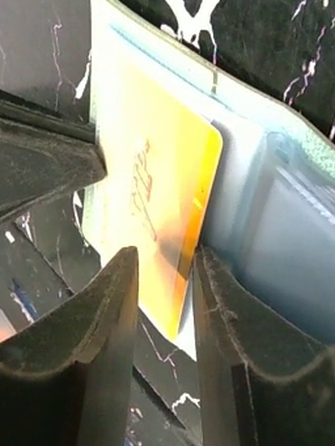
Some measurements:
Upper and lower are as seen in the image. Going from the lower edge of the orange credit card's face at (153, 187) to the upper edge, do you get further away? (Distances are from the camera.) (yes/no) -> no
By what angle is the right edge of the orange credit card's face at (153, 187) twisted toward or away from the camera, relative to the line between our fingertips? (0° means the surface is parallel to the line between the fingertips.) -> toward the camera by 50°
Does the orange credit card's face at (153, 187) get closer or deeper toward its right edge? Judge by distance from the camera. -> closer
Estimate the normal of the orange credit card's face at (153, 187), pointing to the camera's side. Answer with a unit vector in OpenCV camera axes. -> (-0.77, 0.33, -0.54)
